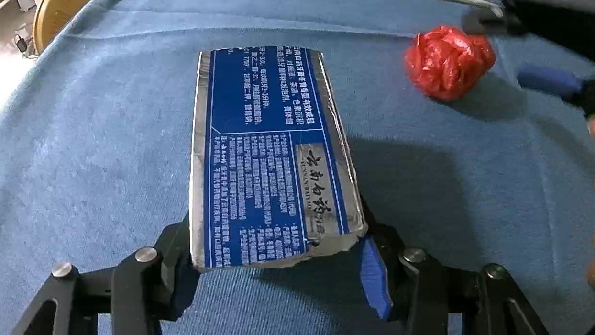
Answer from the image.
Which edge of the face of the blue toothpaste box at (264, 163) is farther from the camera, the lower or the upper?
upper
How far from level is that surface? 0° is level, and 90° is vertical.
2°
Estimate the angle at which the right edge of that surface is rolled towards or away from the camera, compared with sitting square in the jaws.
away by 1°
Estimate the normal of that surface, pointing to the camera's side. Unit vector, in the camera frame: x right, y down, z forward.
x=0.10, y=-0.45, z=-0.89
